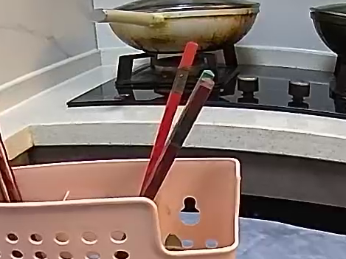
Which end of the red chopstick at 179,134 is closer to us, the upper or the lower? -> Upper.
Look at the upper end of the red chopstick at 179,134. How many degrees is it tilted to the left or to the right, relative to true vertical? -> Right by 26 degrees.
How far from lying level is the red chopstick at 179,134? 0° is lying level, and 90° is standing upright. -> 63 degrees.
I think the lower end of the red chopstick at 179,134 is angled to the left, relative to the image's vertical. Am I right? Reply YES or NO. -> YES
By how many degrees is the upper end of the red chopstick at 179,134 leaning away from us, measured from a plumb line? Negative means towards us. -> -6
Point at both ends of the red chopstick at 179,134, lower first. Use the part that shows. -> 147,198 and 212,71
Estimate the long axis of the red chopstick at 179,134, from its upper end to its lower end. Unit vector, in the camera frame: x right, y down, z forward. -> [-0.40, 0.84, 0.37]
